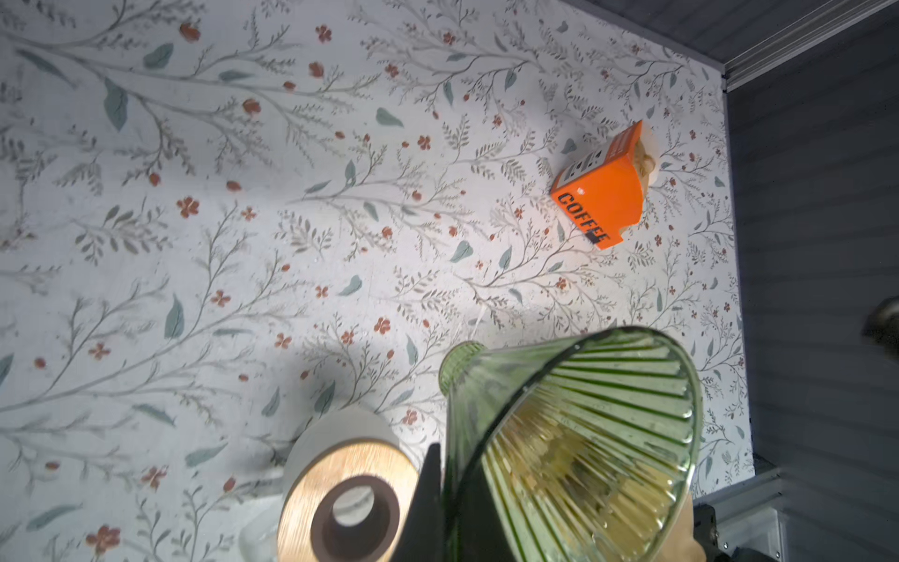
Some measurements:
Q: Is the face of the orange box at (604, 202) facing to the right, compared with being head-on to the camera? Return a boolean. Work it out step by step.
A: Normal (right, down, forward): [-0.54, 0.78, -0.33]
Result: false
